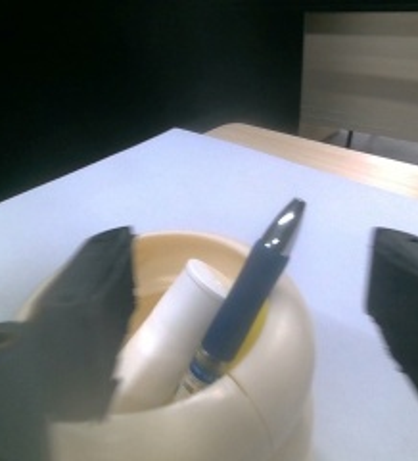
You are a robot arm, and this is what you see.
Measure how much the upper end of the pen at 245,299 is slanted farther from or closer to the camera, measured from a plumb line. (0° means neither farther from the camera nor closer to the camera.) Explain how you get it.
Ends: upper 300,200; lower 186,404
Axis, lower to upper (right, down, forward): (0.43, -0.86, -0.27)
Up: (-0.13, -0.83, -0.55)
Result: 16° farther from the camera
